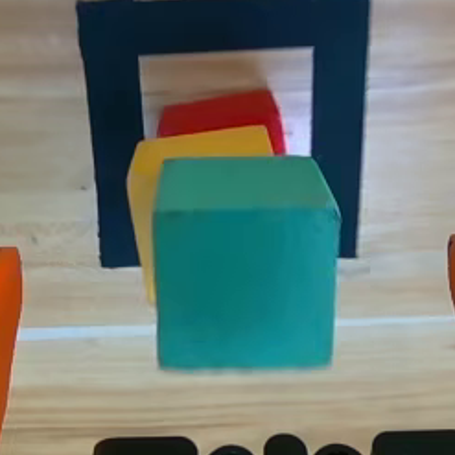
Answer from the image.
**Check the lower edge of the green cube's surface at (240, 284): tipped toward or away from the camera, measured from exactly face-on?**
away from the camera

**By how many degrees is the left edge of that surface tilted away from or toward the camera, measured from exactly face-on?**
toward the camera by 3 degrees

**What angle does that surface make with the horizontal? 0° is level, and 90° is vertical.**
1 degree

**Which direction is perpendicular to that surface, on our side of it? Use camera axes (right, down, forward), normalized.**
x=0.03, y=0.36, z=-0.93

